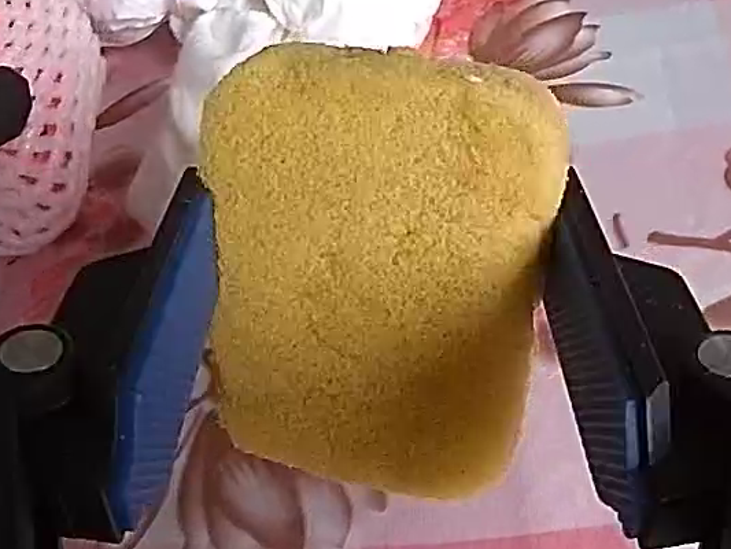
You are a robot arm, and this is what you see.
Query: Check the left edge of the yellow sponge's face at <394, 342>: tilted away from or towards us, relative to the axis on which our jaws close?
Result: away
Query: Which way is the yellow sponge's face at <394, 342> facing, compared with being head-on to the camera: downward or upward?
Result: down
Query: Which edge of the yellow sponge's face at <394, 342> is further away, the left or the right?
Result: left
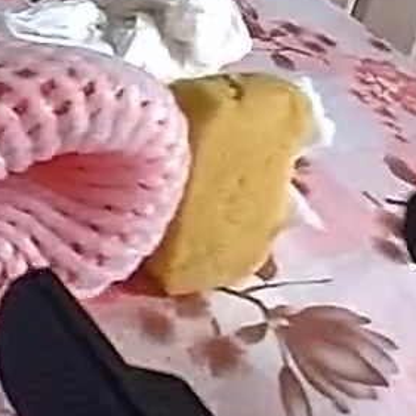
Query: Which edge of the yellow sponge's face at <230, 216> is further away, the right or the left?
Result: right
